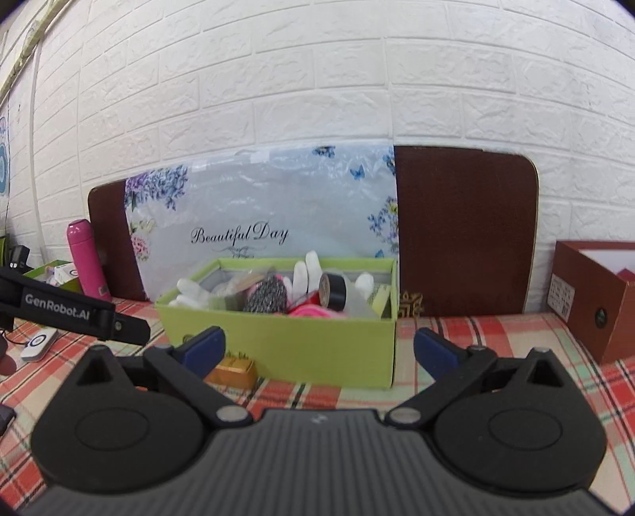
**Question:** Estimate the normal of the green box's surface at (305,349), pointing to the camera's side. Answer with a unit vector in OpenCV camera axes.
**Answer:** [-0.23, 0.38, -0.90]

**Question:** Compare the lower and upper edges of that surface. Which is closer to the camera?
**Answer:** upper

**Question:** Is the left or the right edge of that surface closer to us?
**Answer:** right

